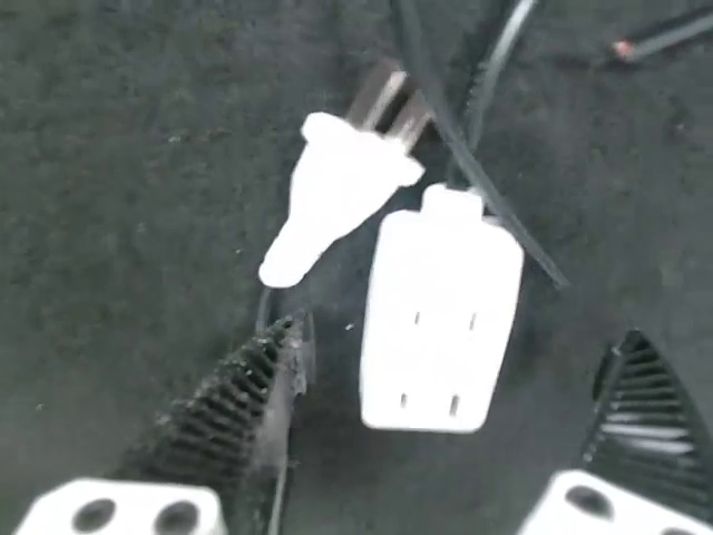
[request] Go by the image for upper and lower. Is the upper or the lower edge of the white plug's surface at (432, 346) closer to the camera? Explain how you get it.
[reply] Normal (right, down, forward): (0.06, 0.31, -0.95)
Result: Upper.
